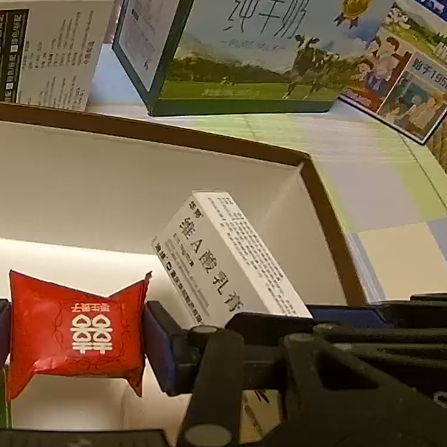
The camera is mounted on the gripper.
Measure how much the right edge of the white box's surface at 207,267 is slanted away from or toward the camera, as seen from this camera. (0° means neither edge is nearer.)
toward by 43°
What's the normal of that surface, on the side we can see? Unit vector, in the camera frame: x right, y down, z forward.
[-0.65, 0.05, -0.76]
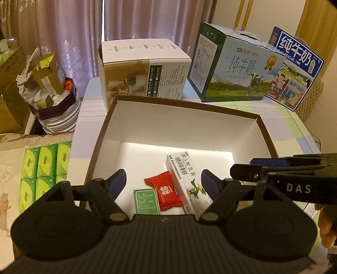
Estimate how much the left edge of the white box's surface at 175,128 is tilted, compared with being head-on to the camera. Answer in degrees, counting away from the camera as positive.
-3
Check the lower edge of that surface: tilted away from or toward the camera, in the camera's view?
away
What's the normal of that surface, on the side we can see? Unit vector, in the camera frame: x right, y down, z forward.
[0.00, 0.77, -0.63]
